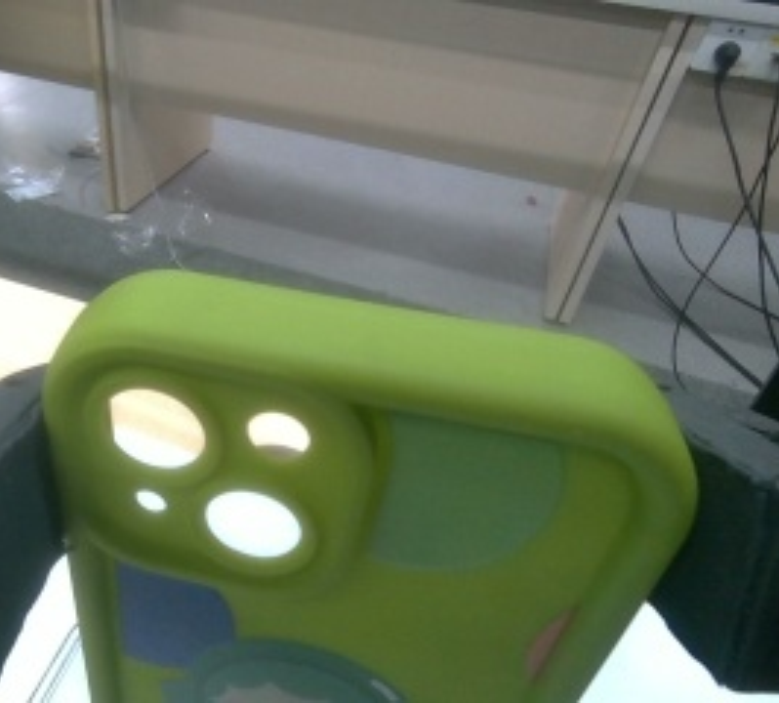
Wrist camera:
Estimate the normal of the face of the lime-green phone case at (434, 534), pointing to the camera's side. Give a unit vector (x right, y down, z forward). (0.00, 0.41, -0.91)
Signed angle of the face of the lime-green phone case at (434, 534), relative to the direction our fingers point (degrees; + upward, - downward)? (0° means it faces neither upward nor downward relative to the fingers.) -7
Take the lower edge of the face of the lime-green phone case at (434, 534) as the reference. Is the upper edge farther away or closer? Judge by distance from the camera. closer
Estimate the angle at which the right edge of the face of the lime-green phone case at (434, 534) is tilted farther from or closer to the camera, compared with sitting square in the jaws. closer by 10 degrees
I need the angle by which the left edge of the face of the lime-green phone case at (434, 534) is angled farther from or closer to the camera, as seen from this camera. closer by 3 degrees
